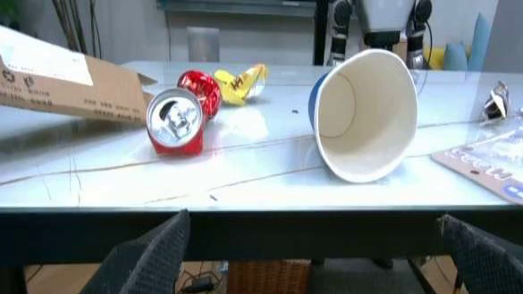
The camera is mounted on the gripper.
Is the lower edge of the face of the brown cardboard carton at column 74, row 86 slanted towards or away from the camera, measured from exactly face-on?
Towards.
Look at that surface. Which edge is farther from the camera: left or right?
Right.
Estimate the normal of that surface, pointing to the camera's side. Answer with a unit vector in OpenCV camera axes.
x=0.67, y=-0.58, z=-0.47
